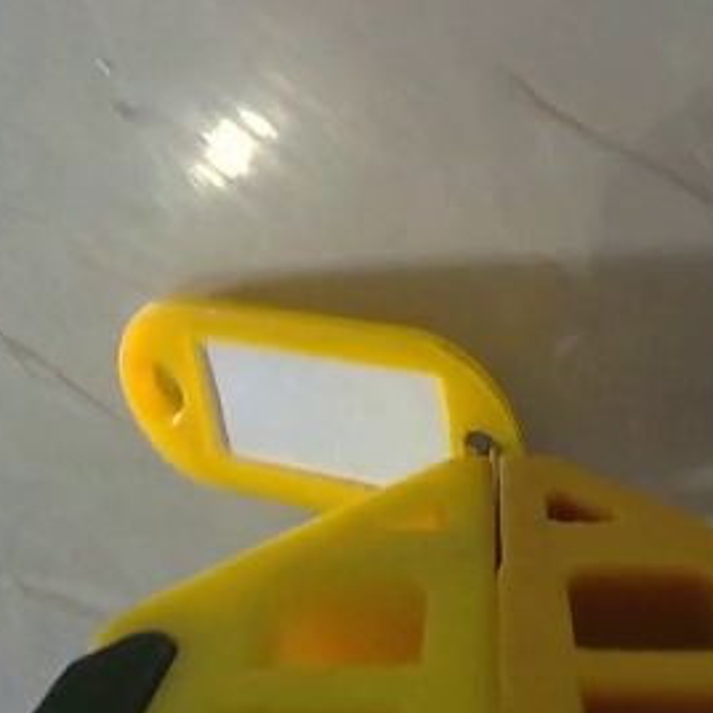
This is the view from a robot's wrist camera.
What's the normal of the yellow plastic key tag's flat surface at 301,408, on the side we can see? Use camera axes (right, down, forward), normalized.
[-0.34, 0.47, -0.81]
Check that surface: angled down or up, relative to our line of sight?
Down
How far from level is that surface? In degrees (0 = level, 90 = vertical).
1°
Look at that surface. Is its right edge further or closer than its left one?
Closer
